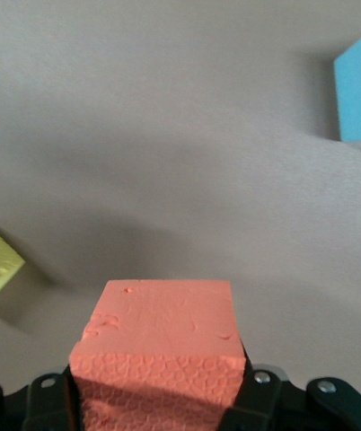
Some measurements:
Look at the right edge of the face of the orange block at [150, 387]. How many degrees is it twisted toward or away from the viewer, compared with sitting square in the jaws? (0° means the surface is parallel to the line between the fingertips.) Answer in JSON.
{"direction": "toward", "degrees": 3}

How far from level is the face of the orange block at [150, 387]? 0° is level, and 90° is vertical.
3°

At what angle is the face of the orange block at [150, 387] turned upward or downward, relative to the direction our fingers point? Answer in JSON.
{"direction": "down", "degrees": 5}

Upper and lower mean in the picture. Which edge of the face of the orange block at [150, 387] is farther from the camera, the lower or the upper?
lower

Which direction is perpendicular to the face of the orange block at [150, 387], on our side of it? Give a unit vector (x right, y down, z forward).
x=-0.06, y=0.19, z=-0.98

